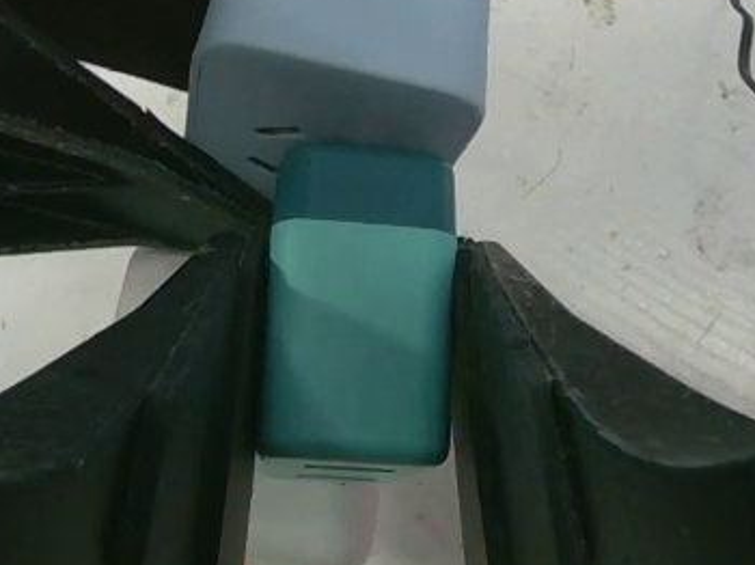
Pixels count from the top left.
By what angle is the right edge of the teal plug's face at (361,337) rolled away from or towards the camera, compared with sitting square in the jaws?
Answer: 8 degrees away
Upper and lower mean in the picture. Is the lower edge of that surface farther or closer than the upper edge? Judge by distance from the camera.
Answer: closer
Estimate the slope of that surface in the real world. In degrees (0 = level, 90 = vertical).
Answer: 40 degrees
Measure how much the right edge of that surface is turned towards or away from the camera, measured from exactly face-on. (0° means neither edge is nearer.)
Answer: 7 degrees away
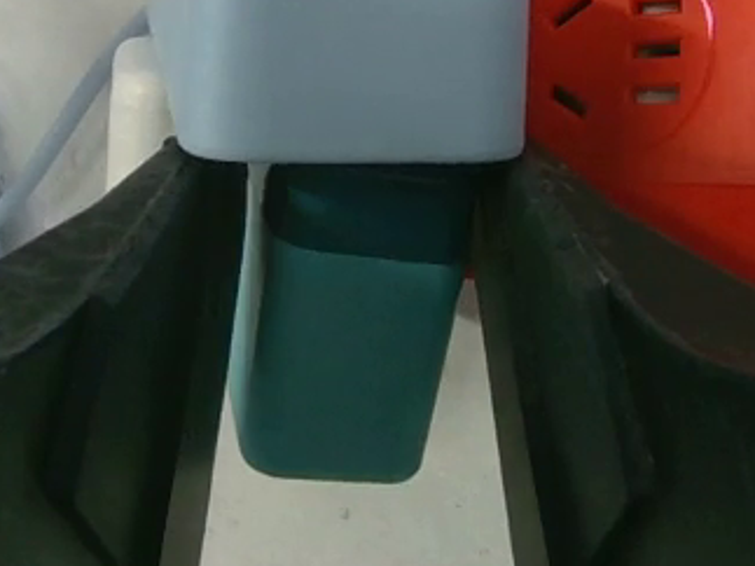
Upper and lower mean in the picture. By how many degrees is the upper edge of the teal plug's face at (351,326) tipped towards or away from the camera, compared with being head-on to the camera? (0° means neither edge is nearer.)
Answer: 28 degrees towards
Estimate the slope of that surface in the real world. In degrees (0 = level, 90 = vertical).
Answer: 55 degrees
